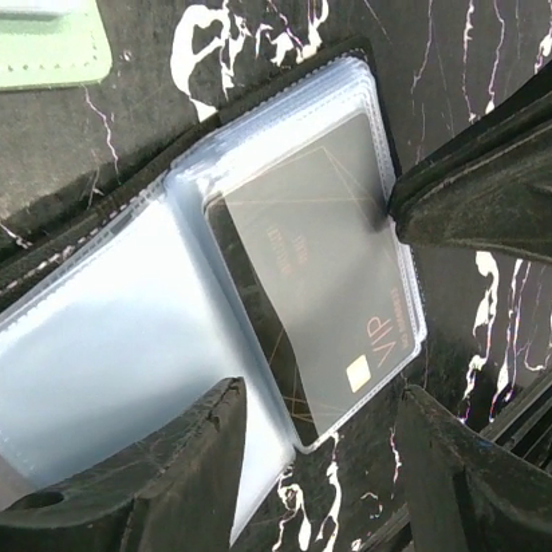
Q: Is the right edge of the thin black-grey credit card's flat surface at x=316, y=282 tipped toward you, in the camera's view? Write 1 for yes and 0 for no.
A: 0
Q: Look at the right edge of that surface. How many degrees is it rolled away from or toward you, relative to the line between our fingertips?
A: 44 deg away.
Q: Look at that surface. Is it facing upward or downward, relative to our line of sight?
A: Down.
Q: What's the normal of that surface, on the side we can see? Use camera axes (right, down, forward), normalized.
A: (0.63, 0.23, -0.74)
